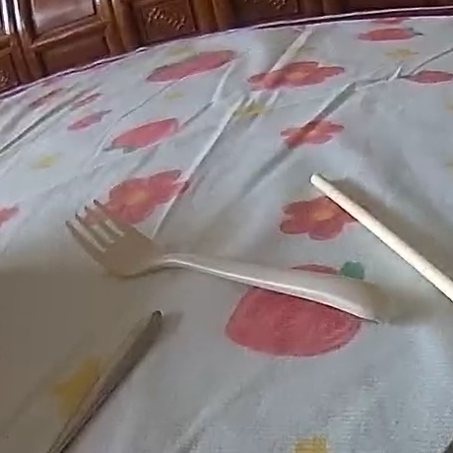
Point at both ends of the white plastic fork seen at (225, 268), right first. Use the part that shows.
(387, 305) and (62, 241)
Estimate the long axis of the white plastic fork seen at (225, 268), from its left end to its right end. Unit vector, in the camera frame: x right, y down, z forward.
[0.71, 0.11, -0.69]
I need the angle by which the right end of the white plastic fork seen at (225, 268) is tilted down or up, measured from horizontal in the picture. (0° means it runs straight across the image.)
11° down
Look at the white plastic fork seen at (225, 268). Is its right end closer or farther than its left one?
closer
